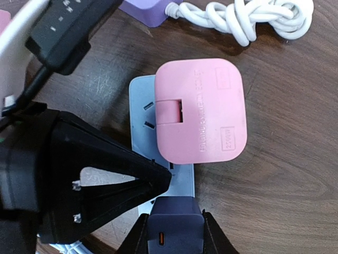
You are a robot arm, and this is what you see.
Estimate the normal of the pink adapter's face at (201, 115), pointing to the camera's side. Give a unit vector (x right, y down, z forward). x=-0.13, y=-0.02, z=-0.99
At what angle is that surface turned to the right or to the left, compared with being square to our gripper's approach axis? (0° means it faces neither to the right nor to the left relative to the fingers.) 6° to the left
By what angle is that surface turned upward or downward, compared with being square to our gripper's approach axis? 25° upward
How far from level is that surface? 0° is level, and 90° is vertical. 1°
